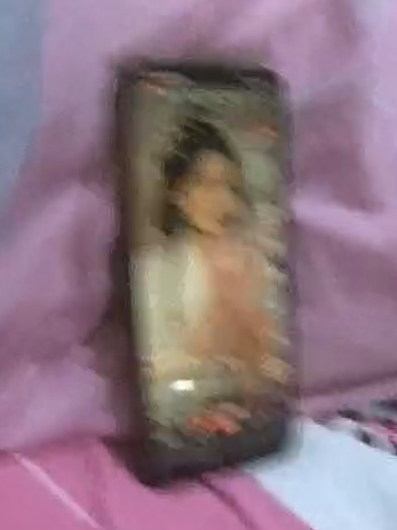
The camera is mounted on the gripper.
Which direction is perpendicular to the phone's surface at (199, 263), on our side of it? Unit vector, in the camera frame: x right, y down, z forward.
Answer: x=0.54, y=0.00, z=-0.84
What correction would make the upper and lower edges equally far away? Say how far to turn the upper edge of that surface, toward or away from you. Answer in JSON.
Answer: {"turn": "none", "degrees": 0}
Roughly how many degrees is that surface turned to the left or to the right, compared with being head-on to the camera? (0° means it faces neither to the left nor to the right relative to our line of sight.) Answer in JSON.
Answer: {"direction": "right", "degrees": 33}
